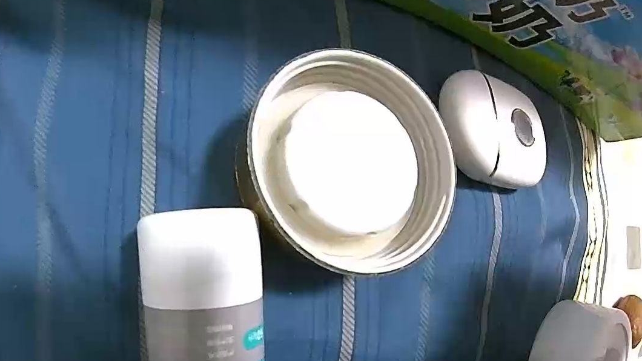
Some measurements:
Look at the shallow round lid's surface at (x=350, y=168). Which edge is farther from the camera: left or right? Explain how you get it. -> Normal (right, down, forward): (0.36, -0.13, -0.92)
Result: the right edge
